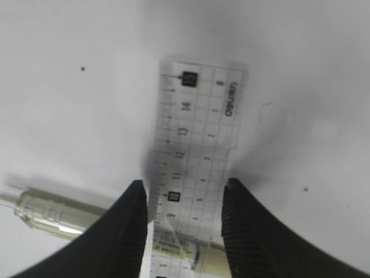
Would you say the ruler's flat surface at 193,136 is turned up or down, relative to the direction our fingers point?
down
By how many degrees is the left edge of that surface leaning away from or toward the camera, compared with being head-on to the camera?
1° away
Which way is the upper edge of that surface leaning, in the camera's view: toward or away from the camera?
toward
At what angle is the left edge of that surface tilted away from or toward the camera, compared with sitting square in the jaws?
4° away
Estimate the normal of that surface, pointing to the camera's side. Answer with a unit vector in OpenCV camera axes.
x=-0.05, y=0.57, z=-0.82
